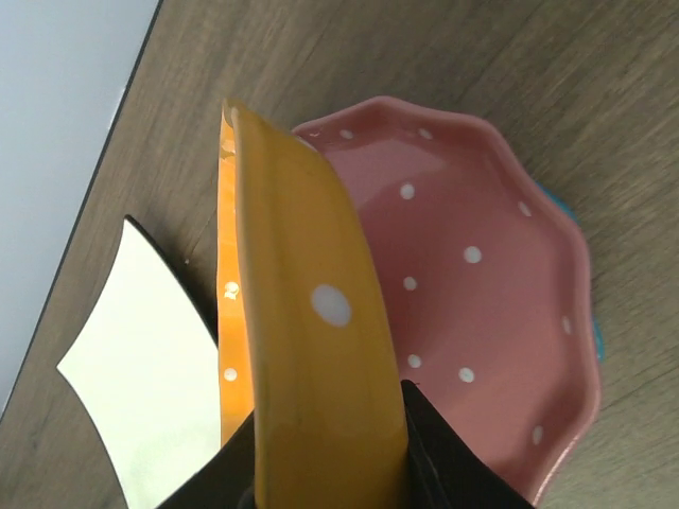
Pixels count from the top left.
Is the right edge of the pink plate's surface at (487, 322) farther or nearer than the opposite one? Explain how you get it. Normal (right, down, forward): (-0.62, -0.01, -0.78)
Result: Nearer
